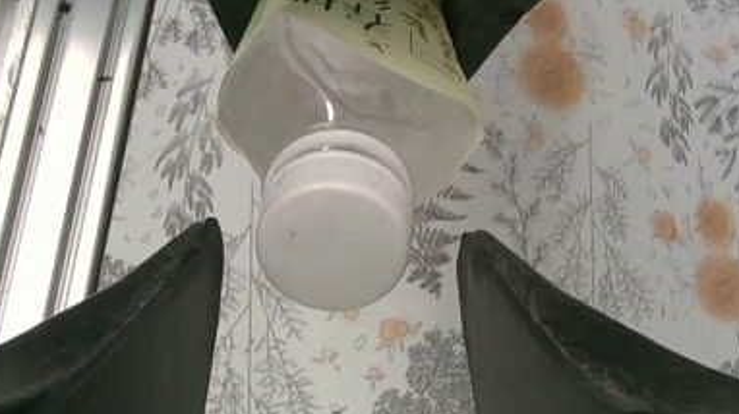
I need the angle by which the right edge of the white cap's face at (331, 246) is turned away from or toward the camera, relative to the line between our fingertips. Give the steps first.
Normal (right, down, forward): (0.03, 0.46, -0.89)
Line between the fingertips: (1.00, 0.00, 0.03)
Result: 1 degree away
